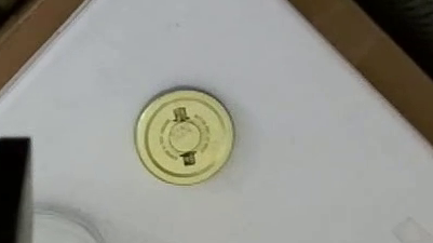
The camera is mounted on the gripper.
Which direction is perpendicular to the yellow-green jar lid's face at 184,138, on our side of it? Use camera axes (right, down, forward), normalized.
[0.16, 0.18, -0.97]

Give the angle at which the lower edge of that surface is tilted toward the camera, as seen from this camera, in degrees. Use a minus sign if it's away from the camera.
-11

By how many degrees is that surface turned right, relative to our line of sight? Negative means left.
7

